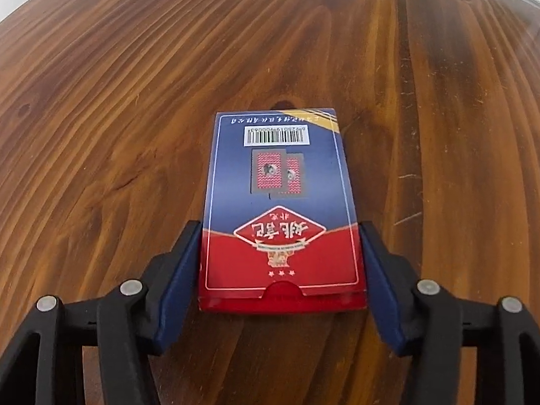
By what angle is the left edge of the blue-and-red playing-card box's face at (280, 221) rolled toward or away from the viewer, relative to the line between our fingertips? 1° away.
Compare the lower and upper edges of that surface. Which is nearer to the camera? Lower.
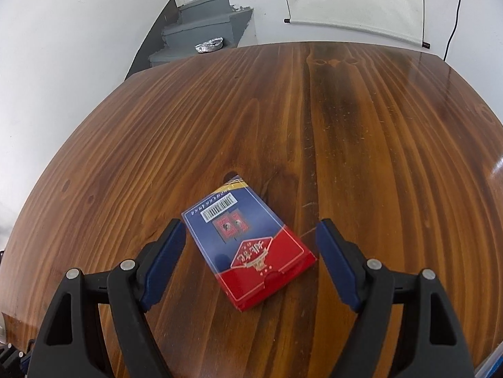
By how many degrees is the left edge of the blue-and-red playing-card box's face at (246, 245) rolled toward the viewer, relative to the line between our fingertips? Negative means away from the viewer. -12
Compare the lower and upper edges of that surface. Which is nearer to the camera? Lower.
